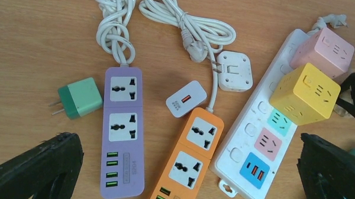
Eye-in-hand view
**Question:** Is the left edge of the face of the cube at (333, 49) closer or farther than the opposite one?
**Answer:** Closer.

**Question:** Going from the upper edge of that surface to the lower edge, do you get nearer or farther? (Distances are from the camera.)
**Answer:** Nearer.

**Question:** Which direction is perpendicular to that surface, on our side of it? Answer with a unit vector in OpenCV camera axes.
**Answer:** [0.20, -0.27, -0.94]

